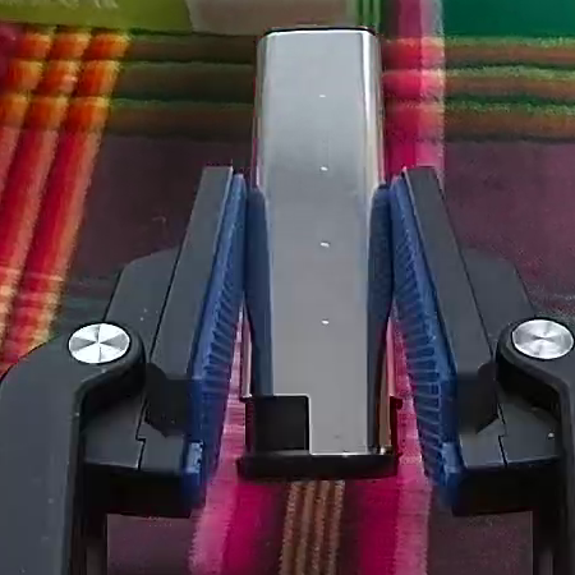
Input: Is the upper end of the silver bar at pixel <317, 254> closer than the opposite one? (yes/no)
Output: no
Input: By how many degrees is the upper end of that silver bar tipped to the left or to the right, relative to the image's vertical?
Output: 1° right
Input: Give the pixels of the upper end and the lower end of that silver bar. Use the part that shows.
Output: <319, 29> and <315, 477>
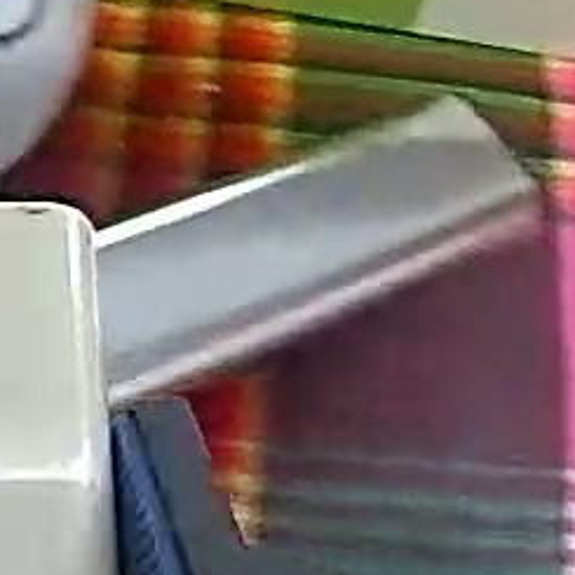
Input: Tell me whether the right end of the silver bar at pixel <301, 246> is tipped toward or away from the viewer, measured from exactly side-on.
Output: away
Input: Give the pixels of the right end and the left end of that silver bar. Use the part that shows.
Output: <515, 138> and <85, 348>
